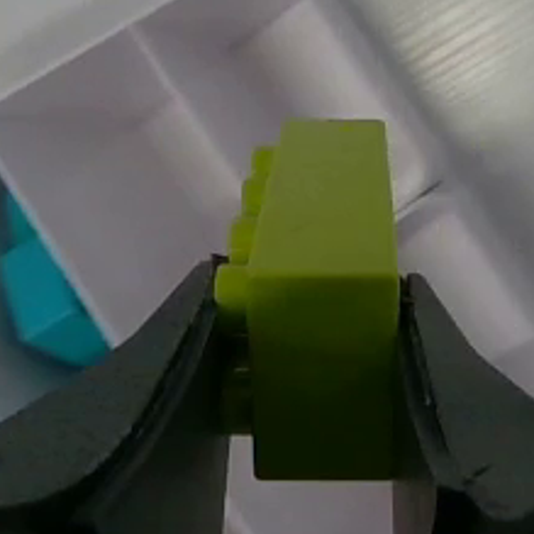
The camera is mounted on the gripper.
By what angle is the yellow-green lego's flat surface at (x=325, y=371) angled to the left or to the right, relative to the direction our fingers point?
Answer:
2° right.
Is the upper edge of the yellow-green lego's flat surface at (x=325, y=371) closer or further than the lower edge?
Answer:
Closer.
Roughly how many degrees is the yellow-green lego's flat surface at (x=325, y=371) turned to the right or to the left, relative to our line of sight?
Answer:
0°.
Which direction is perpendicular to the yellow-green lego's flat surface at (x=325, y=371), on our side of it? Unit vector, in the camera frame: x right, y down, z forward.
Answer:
x=-0.06, y=0.35, z=-0.94
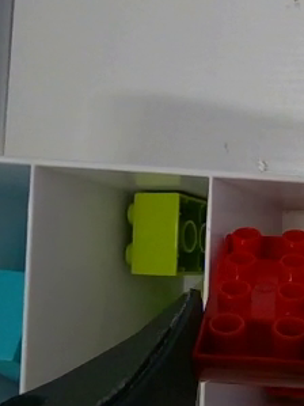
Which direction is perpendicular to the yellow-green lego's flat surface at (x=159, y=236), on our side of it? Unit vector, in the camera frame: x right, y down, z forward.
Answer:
x=-0.47, y=-0.09, z=-0.88
